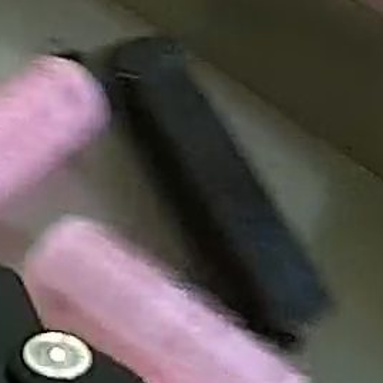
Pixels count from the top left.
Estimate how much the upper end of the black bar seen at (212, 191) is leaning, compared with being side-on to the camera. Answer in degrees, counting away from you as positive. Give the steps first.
Ends: upper (118, 40); lower (298, 344)
Axis, lower to upper (right, down, forward): (-0.49, -0.79, 0.38)
Result: 22
